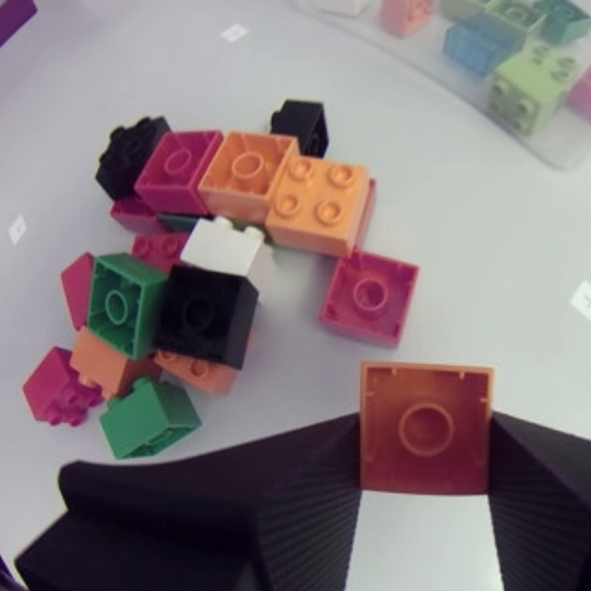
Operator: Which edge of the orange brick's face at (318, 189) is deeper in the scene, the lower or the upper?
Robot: Upper.
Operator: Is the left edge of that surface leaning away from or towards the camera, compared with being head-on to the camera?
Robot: Away.
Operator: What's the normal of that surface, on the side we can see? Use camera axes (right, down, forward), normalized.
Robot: [-0.22, -0.27, -0.94]
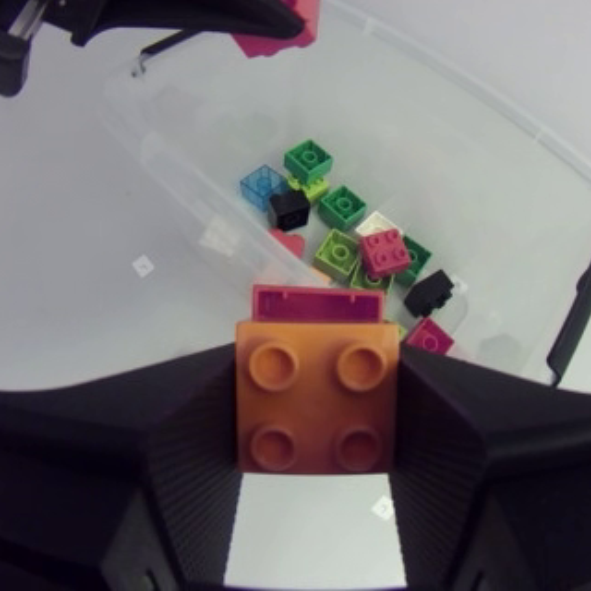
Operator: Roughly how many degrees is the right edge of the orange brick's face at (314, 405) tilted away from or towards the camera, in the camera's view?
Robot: 4 degrees towards.
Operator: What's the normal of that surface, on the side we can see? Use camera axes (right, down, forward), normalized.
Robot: [-0.11, 0.06, -0.99]
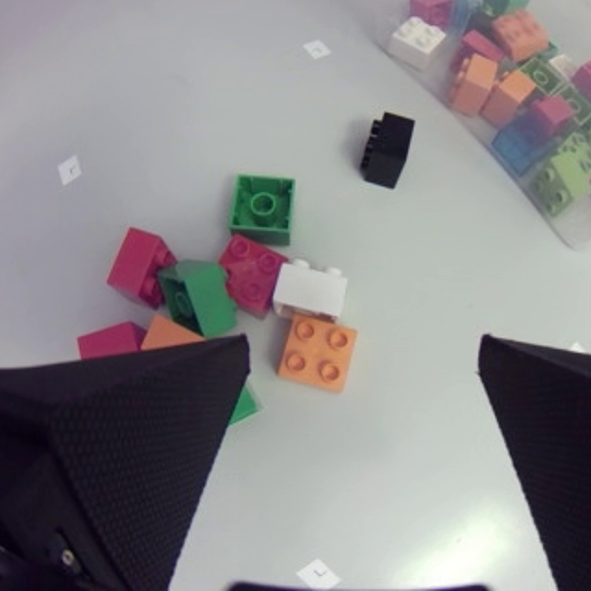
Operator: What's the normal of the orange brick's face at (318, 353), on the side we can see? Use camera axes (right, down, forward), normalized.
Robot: [0.00, -0.28, -0.96]
